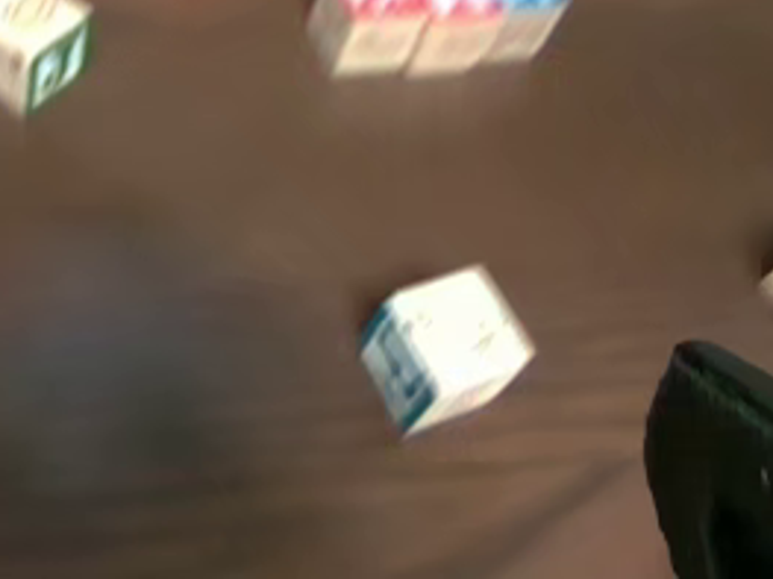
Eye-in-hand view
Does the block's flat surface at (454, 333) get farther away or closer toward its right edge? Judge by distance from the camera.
farther away
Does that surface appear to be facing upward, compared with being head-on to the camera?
yes
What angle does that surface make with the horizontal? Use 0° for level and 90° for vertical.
1 degree
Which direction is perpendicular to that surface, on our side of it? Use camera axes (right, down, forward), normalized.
(0.32, -0.46, -0.83)
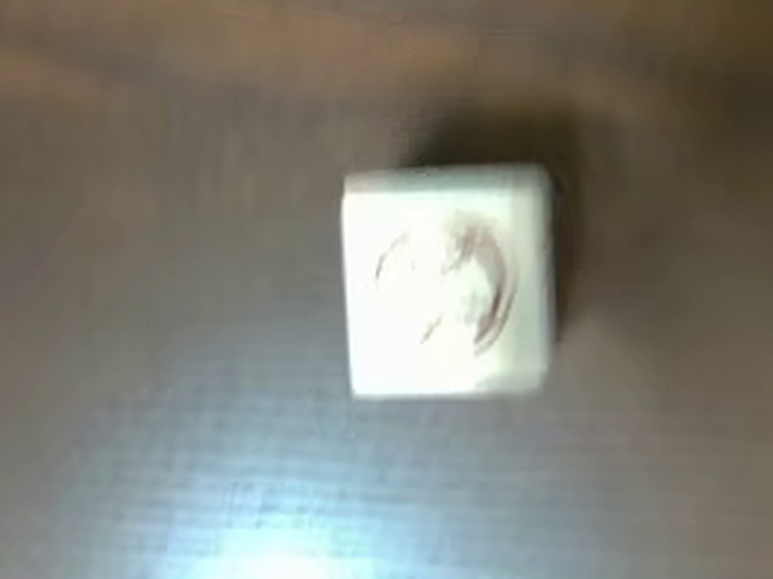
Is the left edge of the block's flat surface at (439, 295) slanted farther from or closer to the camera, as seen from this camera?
farther from the camera
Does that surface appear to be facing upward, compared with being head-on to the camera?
no
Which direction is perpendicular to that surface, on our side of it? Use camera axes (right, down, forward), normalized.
(-0.23, 0.13, -0.96)
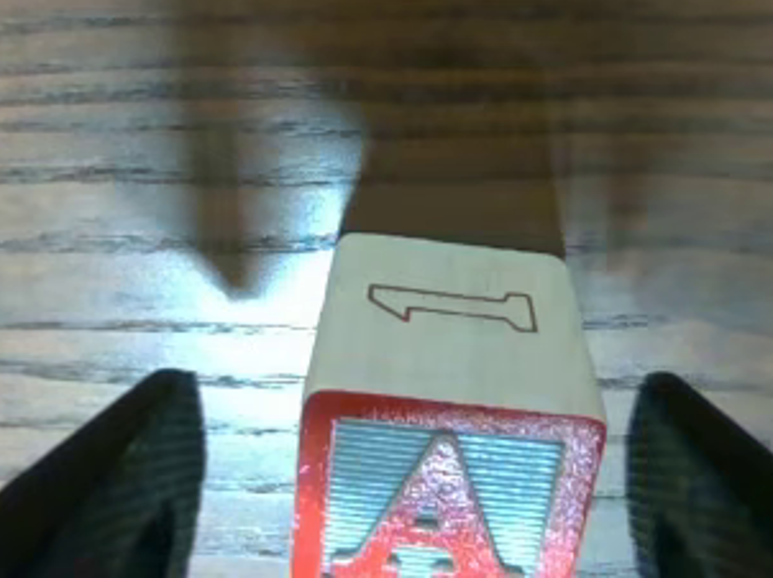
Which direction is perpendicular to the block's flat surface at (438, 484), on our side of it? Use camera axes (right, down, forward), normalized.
(-0.04, 0.51, -0.86)
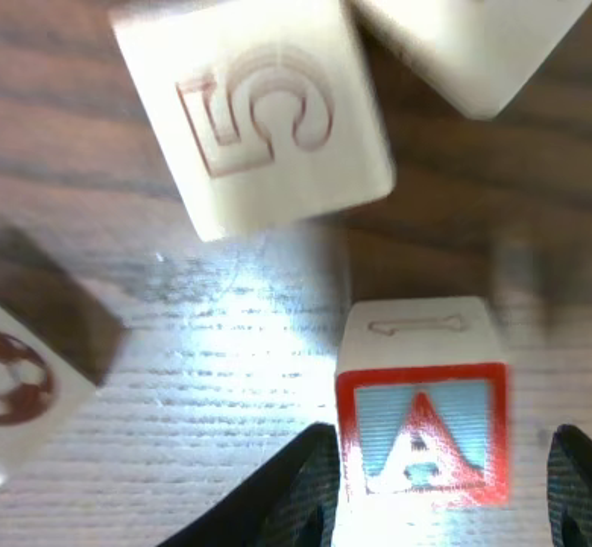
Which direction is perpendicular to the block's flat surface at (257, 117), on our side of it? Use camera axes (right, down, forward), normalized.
(-0.18, 0.32, -0.93)
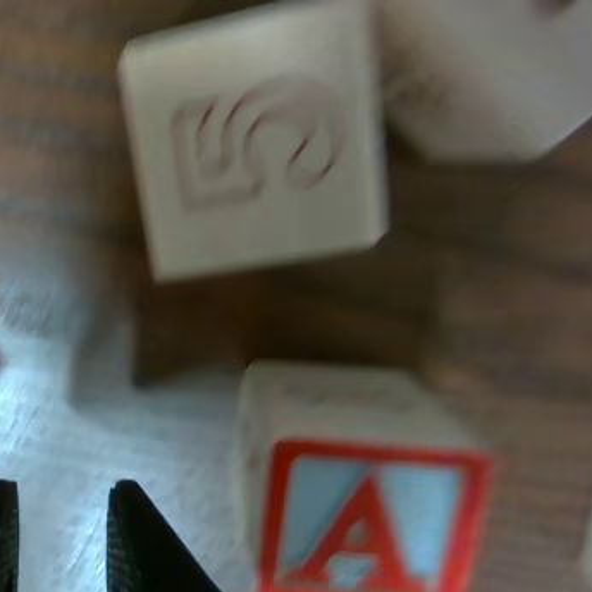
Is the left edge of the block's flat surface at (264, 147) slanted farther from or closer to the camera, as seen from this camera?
closer to the camera
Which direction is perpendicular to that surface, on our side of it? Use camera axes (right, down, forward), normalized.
(0.22, 0.24, -0.94)
